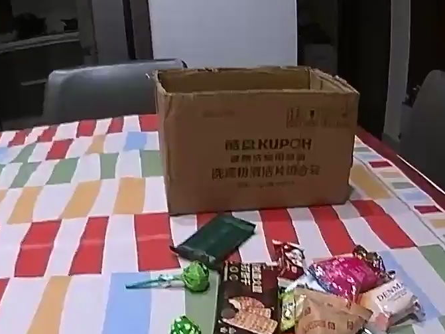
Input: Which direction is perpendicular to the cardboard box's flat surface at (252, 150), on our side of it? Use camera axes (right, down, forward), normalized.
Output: [0.17, 0.43, -0.89]
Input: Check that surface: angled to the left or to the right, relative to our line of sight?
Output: to the right
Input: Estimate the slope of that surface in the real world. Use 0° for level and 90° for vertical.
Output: 87 degrees
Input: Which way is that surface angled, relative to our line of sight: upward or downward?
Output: downward
